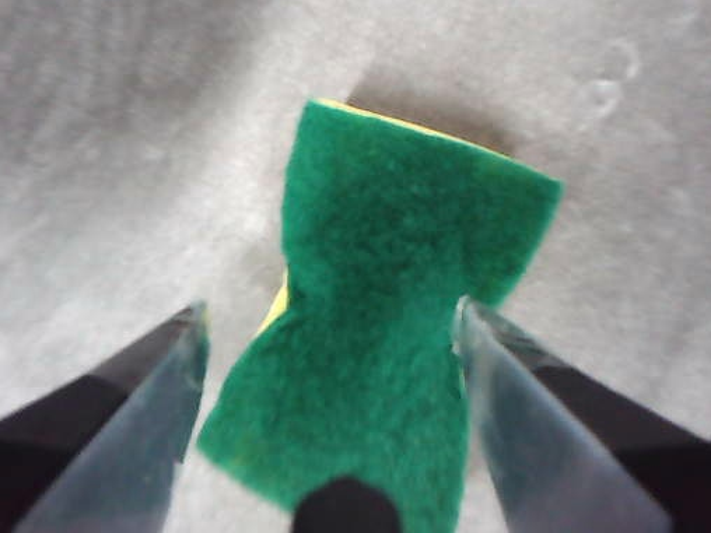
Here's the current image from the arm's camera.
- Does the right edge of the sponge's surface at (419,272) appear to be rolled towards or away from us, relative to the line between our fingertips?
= Towards
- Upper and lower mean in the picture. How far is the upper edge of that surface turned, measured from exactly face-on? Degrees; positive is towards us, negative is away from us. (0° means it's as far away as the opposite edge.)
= 7
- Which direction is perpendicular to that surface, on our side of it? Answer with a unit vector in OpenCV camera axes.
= [-0.16, 0.11, -0.98]
